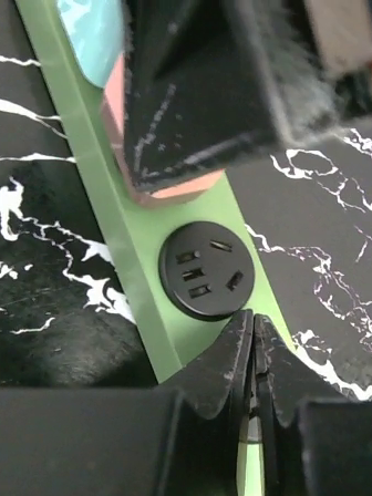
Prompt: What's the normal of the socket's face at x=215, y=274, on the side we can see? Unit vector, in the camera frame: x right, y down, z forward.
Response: x=0.34, y=-0.30, z=-0.89

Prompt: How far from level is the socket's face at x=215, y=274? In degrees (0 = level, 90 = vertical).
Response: 1°

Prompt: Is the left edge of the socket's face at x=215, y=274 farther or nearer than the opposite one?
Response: nearer

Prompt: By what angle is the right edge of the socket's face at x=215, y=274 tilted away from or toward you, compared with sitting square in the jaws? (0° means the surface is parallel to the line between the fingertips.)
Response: 28° away from me

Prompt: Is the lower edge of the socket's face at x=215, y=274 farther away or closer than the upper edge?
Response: closer

